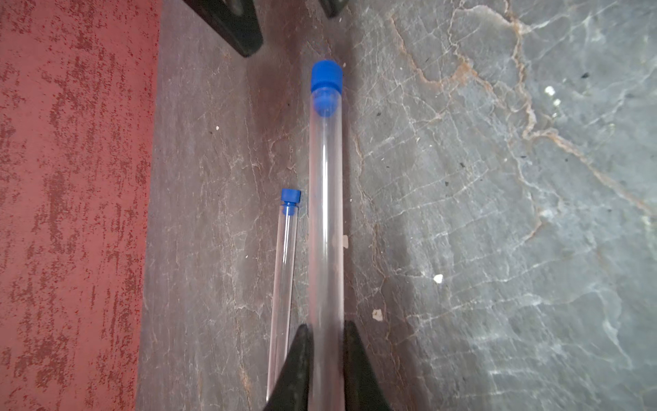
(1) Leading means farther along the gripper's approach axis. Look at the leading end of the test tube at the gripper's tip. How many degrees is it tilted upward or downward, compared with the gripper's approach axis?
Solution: Upward by 51°
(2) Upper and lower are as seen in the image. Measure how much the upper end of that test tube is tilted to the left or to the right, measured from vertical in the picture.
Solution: To the left by 1°
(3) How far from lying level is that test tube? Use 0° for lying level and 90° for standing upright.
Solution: 4°
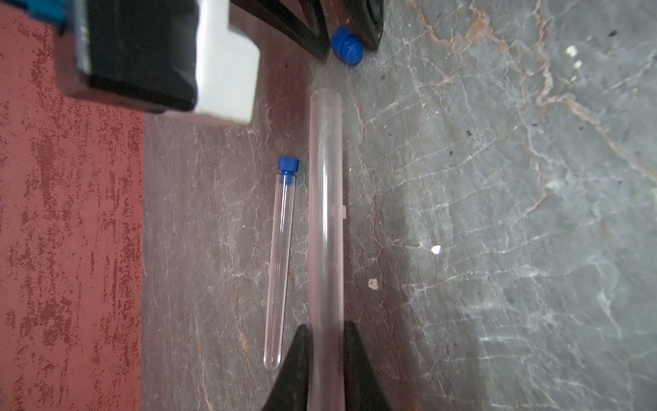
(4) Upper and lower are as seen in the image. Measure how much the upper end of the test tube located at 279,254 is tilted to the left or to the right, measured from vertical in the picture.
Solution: To the right by 4°
